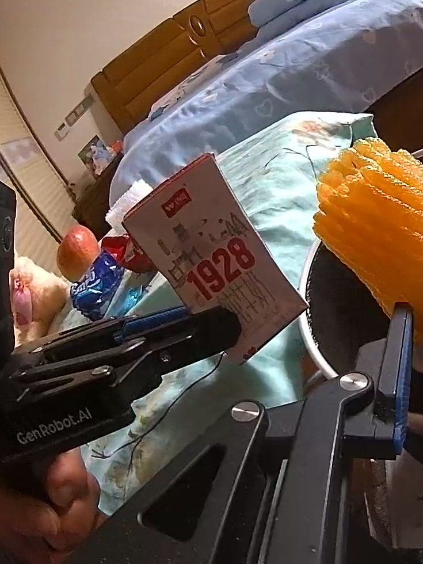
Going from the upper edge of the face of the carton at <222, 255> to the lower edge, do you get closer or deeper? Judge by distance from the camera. Deeper.
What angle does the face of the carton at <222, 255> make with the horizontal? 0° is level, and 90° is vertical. 77 degrees.
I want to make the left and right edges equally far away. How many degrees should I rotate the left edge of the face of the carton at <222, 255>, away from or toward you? 0 degrees.
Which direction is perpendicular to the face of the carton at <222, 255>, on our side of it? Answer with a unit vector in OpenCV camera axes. [-0.02, 0.38, -0.93]
